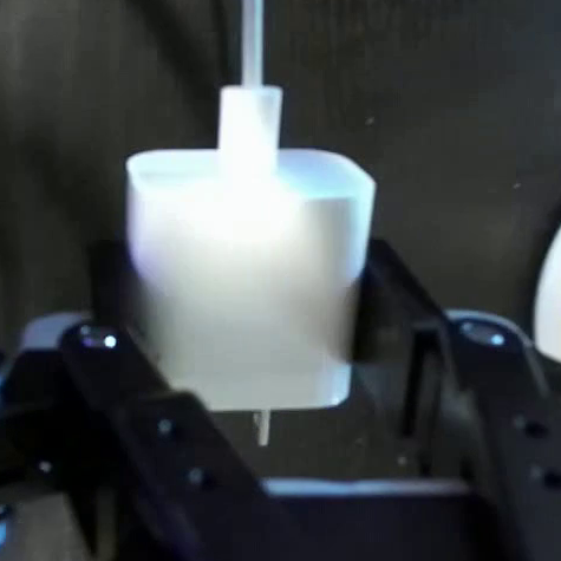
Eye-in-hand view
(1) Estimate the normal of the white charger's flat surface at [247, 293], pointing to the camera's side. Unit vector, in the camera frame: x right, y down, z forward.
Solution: [0.21, 0.33, -0.92]
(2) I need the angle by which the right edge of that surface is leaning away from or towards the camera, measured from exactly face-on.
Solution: away from the camera by 11°
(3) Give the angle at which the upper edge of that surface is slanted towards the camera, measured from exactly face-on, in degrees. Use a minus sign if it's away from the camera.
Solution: 20
